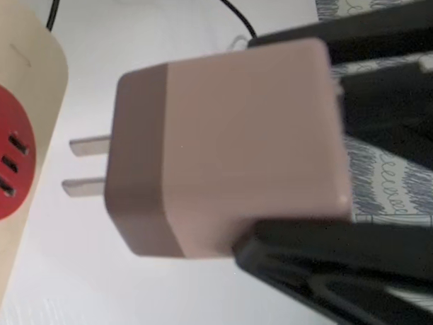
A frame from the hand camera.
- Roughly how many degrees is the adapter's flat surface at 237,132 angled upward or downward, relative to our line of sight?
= upward by 32 deg
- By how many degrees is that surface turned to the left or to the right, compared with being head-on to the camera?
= to the right by 3 deg
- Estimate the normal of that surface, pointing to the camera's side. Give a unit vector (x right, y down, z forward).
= (0.02, -0.49, -0.87)
